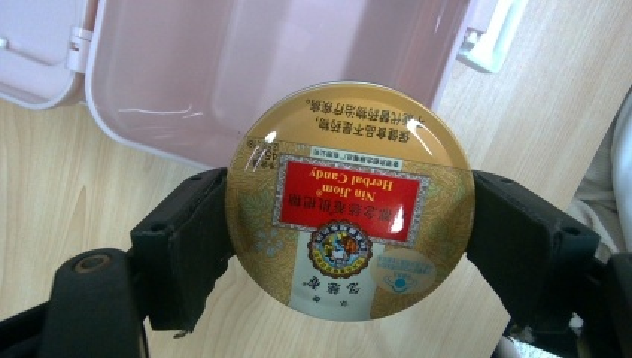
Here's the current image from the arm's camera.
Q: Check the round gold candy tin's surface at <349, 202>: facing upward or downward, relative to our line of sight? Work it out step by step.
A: Normal (right, down, forward): (-0.05, 0.21, -0.98)
Result: down
